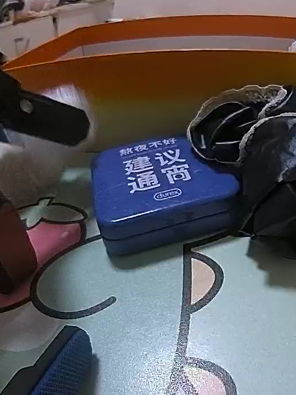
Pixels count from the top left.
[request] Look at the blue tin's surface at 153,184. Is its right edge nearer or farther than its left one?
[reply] nearer
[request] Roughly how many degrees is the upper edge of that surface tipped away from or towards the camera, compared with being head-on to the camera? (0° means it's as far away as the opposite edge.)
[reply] 53 deg away from the camera
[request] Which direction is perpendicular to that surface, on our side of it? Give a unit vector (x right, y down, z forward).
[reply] x=-0.17, y=-0.77, z=-0.62
